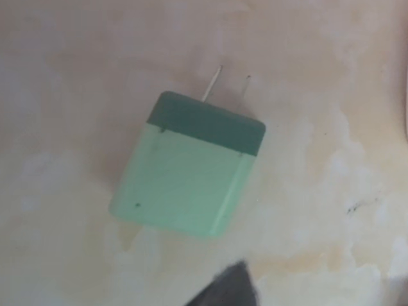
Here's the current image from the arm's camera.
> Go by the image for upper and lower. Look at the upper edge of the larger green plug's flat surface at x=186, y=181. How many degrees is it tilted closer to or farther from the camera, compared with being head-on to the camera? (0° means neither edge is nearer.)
8 degrees closer
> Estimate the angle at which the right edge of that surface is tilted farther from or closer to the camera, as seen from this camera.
3 degrees closer
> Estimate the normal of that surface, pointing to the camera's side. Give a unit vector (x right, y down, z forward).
x=-0.03, y=0.09, z=-1.00
